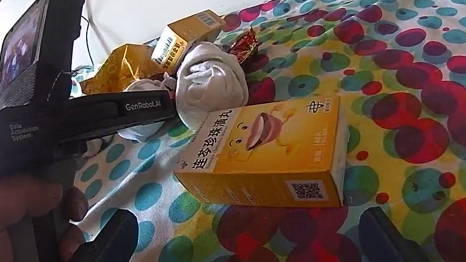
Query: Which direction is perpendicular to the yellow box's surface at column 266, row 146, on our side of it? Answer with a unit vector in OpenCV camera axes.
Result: x=-0.42, y=-0.69, z=-0.59
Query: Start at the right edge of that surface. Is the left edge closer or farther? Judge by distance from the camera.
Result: farther
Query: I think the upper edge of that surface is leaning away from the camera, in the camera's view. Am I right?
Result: yes
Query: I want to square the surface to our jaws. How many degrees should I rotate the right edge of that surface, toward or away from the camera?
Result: turn it 23 deg away from the camera
